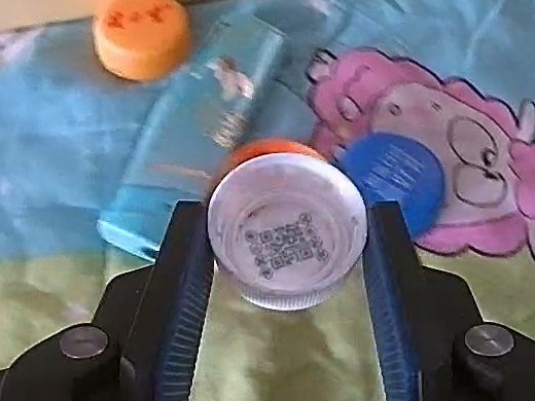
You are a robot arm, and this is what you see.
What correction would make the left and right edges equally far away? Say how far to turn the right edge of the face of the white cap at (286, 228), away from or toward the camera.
turn it toward the camera by 4°
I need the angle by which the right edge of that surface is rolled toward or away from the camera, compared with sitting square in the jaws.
away by 4°
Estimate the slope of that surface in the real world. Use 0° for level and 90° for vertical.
18°
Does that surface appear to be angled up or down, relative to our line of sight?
up
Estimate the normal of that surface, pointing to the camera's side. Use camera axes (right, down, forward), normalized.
[0.04, -0.21, -0.98]
